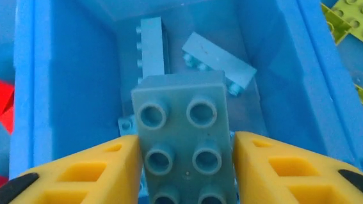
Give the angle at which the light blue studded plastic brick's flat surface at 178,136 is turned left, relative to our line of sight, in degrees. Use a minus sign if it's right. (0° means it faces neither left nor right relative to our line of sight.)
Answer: 6
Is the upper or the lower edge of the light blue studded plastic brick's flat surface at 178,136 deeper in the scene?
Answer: Lower.
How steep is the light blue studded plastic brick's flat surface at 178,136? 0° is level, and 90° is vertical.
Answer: 27 degrees.
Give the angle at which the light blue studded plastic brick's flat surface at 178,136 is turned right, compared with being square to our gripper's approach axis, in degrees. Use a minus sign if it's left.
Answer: -5
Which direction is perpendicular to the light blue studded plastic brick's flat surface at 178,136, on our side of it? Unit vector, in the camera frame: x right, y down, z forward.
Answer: [-0.09, 0.36, -0.93]
